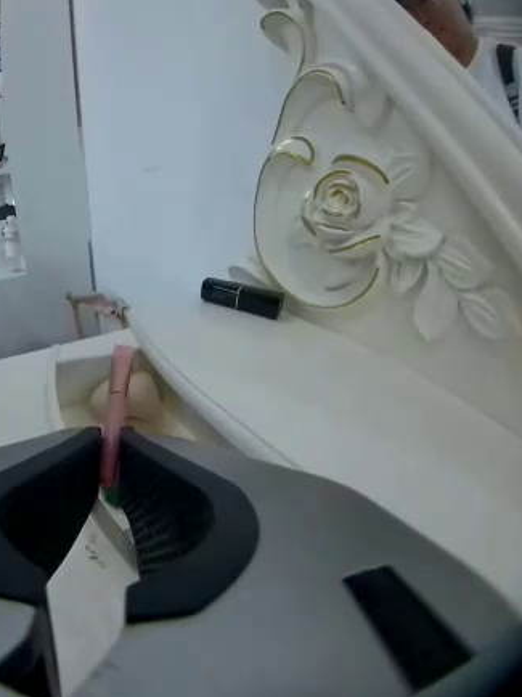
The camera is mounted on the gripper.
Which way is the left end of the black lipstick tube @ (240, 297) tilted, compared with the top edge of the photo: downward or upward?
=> up
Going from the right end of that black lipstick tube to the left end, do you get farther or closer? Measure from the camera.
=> farther
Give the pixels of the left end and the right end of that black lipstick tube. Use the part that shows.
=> (201, 287) and (282, 307)
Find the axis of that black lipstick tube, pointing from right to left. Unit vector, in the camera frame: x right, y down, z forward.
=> (-0.94, -0.33, 0.11)
